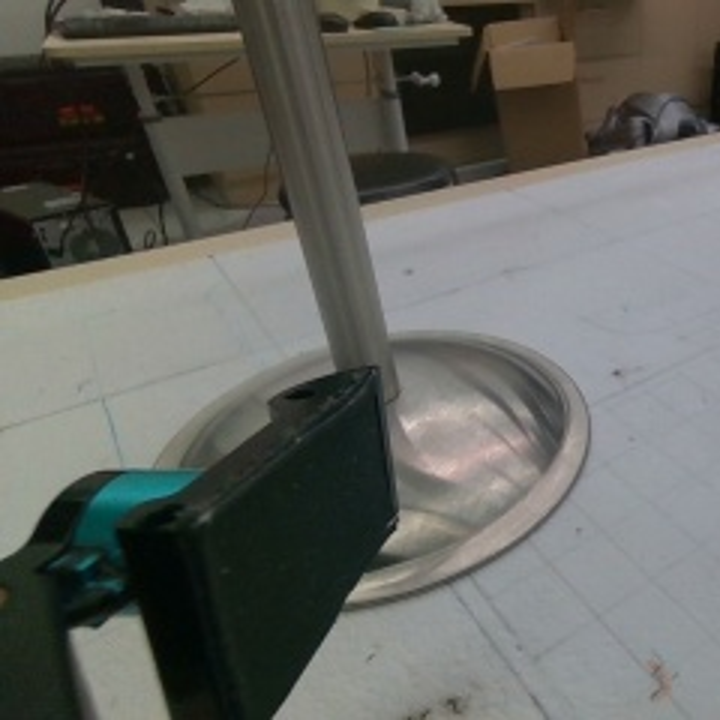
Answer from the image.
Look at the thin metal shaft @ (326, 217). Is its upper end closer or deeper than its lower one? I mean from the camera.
Closer
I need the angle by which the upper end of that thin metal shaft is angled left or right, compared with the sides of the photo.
Left by 14°
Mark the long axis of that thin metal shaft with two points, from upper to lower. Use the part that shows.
(272, 0) and (372, 403)
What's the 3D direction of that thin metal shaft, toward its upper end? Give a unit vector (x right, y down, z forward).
(-0.20, -0.84, -0.50)
